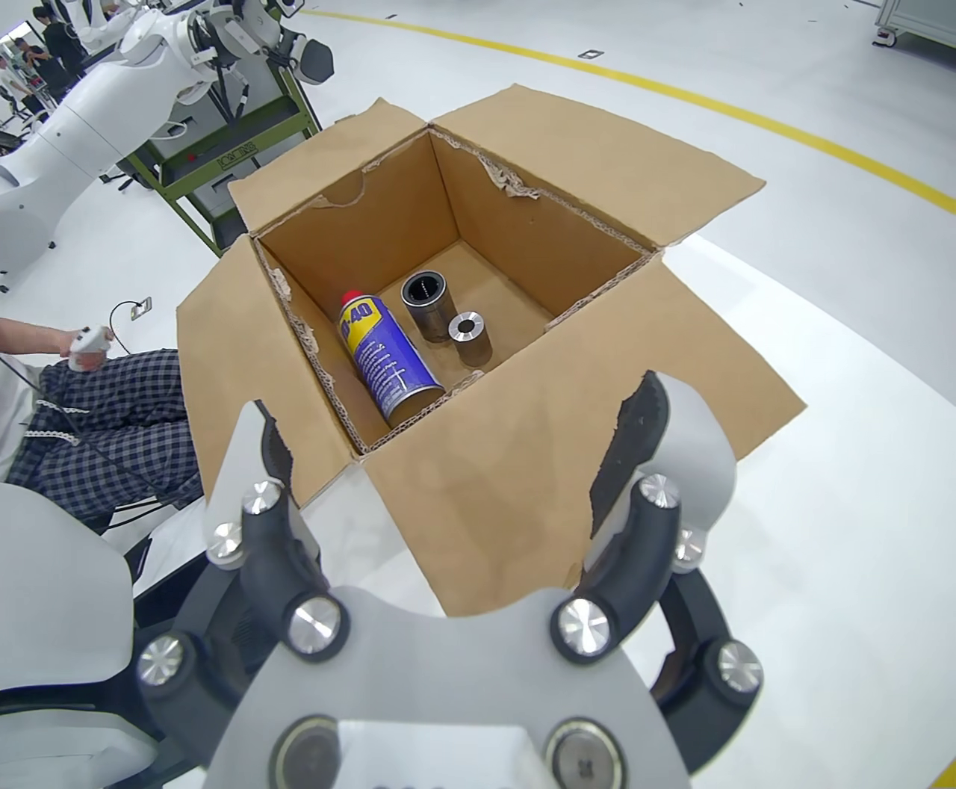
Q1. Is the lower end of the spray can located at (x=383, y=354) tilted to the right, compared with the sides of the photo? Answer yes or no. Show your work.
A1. Ends: lower (x=417, y=413); upper (x=348, y=292)
Result: Yes

